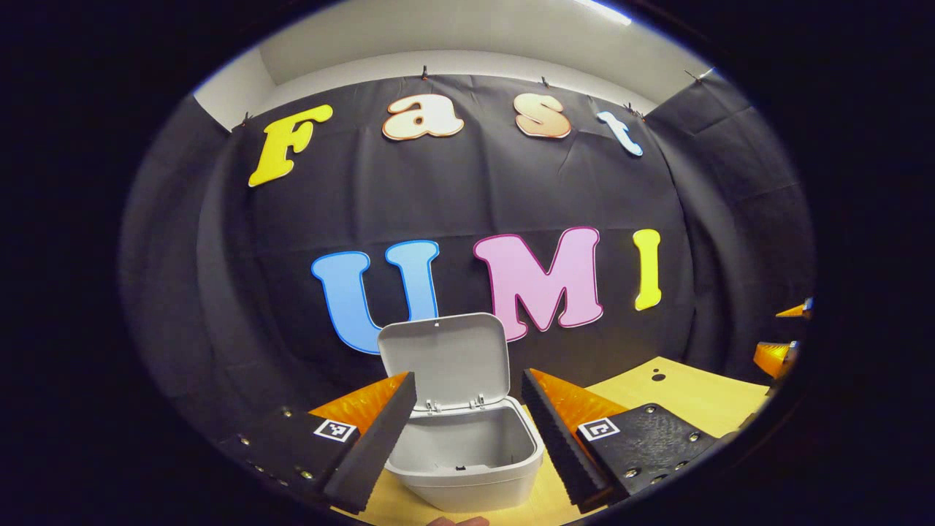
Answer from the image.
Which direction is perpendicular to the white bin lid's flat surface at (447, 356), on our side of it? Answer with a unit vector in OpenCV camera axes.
(0.08, 0.05, -1.00)
